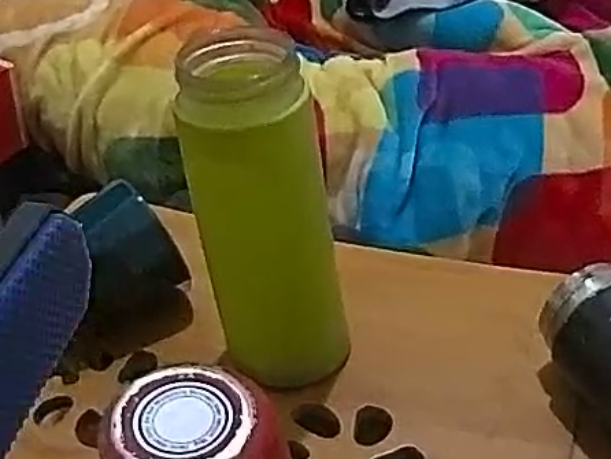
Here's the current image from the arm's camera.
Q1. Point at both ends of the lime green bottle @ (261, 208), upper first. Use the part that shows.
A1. (230, 29) and (299, 386)

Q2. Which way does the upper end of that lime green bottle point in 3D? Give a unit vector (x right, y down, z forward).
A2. [-0.13, -0.80, -0.59]

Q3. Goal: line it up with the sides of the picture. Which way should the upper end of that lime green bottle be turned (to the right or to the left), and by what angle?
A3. turn it to the right by 11 degrees

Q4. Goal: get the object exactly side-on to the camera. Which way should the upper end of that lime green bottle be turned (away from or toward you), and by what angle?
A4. turn it away from me by 36 degrees

